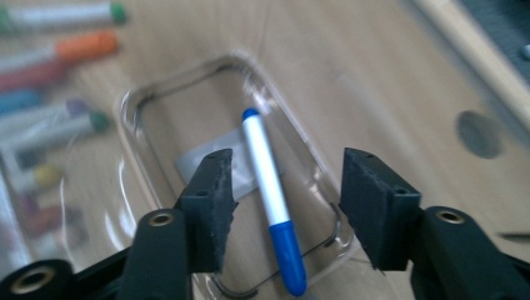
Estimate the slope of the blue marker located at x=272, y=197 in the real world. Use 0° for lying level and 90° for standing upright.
2 degrees

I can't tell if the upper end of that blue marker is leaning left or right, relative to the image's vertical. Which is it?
left

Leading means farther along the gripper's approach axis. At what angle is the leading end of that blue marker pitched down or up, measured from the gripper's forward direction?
56 degrees up

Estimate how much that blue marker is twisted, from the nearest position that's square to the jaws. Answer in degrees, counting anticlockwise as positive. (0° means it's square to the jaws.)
18

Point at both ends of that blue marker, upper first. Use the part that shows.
x=249, y=108 and x=299, y=296

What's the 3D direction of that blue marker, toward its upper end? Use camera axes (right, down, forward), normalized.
x=-0.25, y=-0.93, z=0.26

